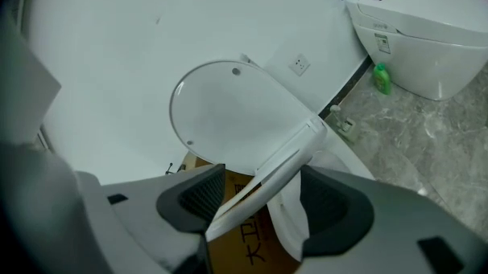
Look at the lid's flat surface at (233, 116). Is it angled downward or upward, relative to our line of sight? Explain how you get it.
Normal (right, down, forward): (0.04, 0.67, -0.75)
Result: Downward

